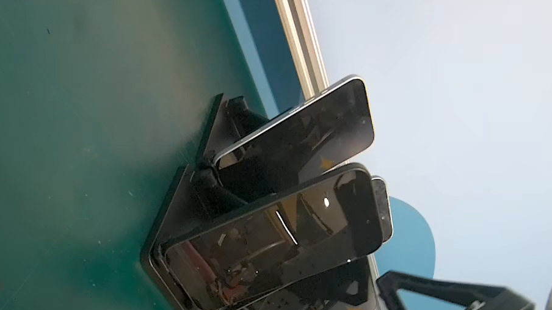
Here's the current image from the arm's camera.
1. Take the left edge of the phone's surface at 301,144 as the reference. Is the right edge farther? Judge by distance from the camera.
yes
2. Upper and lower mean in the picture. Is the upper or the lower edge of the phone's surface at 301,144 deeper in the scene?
the lower edge
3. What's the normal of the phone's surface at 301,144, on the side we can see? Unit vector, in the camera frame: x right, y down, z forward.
[0.32, 0.46, -0.83]
